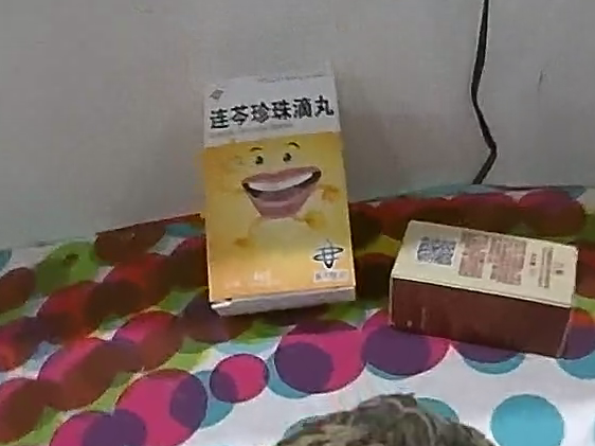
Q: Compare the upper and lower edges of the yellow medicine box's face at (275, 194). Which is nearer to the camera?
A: lower
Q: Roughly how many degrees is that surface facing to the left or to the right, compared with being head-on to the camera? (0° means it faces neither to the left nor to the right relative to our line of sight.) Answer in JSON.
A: {"direction": "left", "degrees": 8}
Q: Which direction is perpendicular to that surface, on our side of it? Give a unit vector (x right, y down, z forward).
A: (-0.10, -0.28, -0.95)
